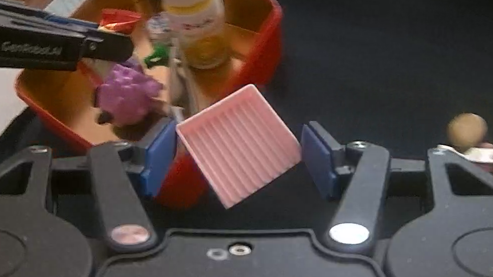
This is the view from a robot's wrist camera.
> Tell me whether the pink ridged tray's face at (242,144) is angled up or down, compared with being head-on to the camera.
Up.
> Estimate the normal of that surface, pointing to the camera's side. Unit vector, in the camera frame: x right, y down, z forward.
[0.03, -0.26, -0.96]
